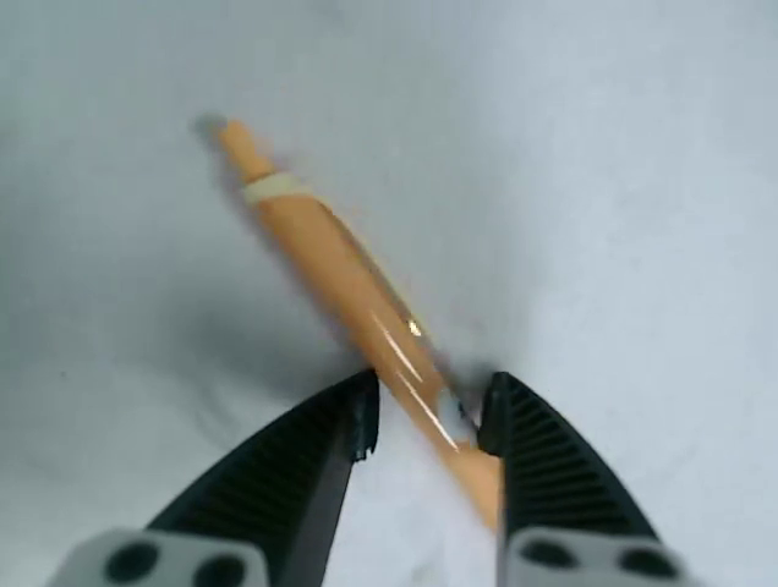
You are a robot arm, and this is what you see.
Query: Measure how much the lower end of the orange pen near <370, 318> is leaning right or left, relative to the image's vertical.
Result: Right by 35 degrees.
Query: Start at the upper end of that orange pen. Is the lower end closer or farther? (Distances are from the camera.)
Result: Farther.
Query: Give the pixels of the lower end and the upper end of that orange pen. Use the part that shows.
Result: <510, 516> and <230, 121>
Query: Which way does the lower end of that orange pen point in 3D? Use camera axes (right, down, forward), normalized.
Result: (0.55, 0.80, 0.22)
